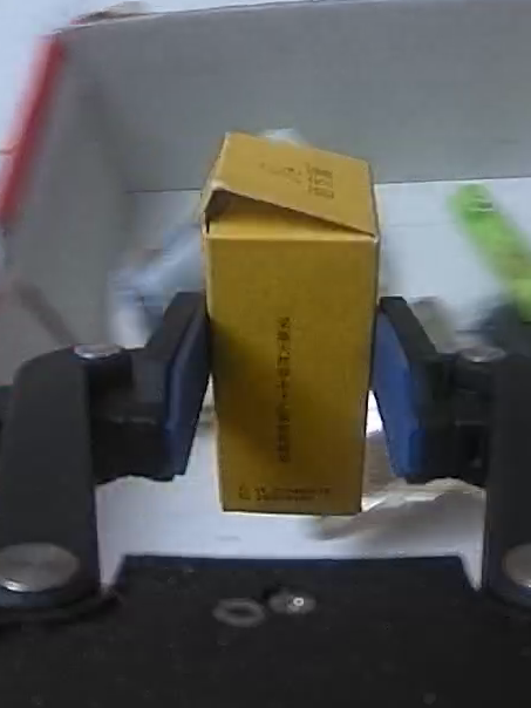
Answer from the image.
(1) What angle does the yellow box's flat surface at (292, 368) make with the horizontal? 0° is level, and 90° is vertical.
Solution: 61 deg.
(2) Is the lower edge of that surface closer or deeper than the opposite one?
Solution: Deeper.
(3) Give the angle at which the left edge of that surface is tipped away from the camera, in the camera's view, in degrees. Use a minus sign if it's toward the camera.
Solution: -1
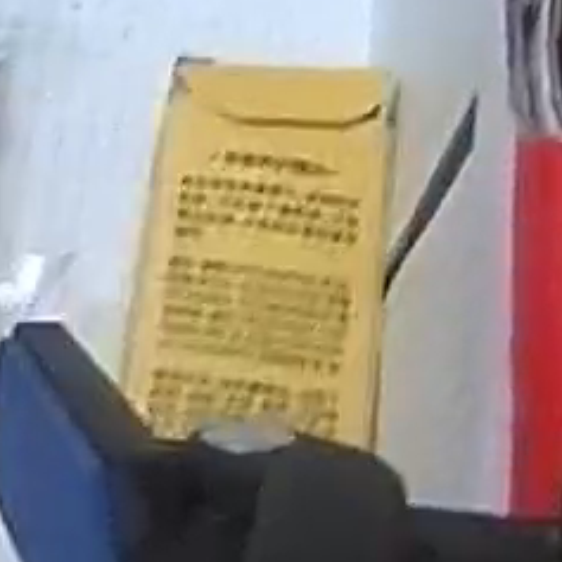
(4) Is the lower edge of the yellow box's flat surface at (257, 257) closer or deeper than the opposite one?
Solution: Closer.
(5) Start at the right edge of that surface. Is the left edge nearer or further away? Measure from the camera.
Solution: Nearer.
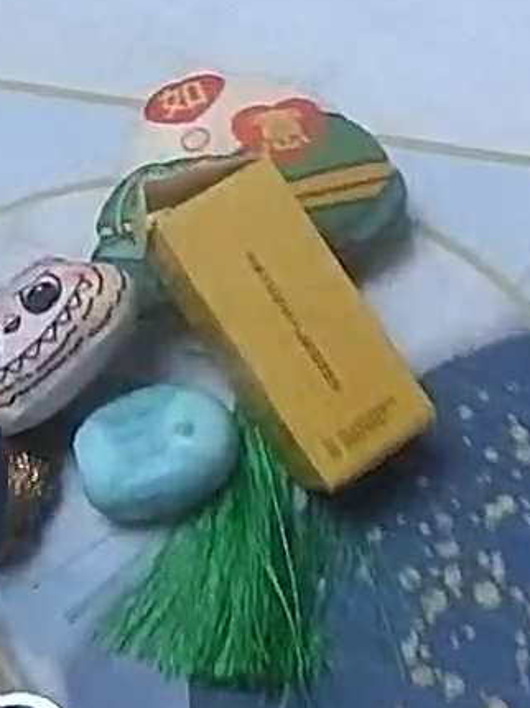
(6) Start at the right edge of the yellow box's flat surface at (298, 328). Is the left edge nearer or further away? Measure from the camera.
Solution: Nearer.
